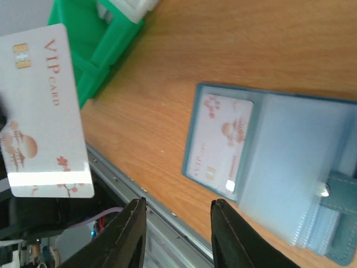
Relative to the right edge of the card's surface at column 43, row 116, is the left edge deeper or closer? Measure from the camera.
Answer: deeper
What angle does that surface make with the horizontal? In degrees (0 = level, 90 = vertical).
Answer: 38 degrees
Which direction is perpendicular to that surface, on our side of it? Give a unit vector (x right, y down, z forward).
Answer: (-0.19, 0.21, -0.96)
